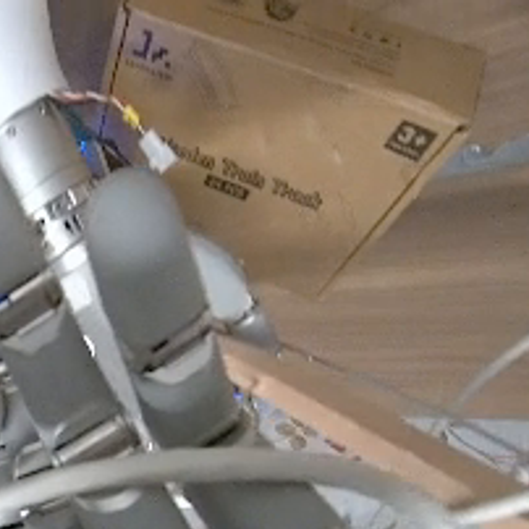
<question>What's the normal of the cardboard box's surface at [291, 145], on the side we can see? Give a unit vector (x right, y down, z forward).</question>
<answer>[-0.13, 0.66, -0.74]</answer>
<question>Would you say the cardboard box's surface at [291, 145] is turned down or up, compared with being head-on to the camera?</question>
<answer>Down</answer>
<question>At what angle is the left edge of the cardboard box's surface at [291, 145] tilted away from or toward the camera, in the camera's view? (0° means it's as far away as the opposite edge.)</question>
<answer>7 degrees away from the camera</answer>
